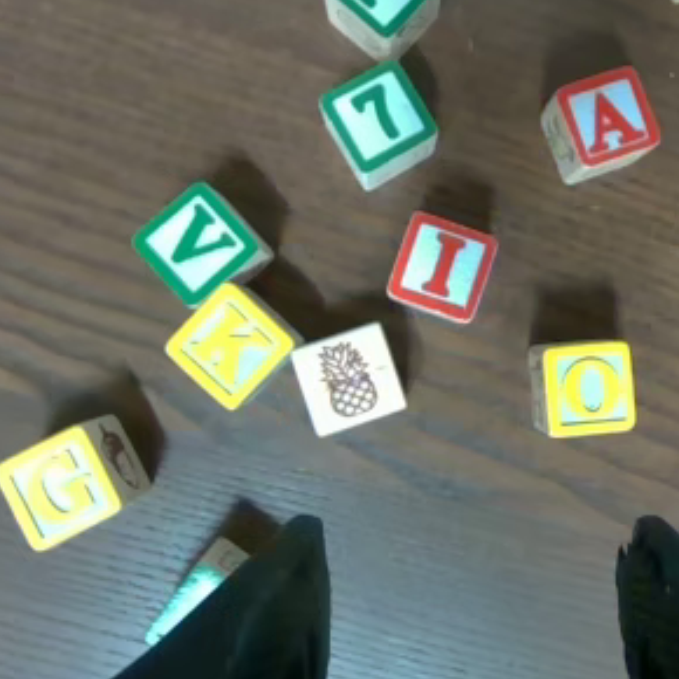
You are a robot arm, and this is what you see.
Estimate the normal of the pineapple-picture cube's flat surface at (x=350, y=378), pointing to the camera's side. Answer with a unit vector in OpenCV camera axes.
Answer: [-0.05, 0.02, -1.00]
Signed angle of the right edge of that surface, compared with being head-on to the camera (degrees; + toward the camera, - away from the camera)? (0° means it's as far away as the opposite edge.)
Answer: 2
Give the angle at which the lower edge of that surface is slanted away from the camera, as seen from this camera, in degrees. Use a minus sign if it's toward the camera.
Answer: 4
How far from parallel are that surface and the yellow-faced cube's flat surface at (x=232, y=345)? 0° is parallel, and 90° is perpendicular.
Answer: 0 degrees
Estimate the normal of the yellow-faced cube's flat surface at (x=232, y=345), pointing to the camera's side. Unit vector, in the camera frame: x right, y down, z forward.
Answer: [-0.06, 0.02, -1.00]
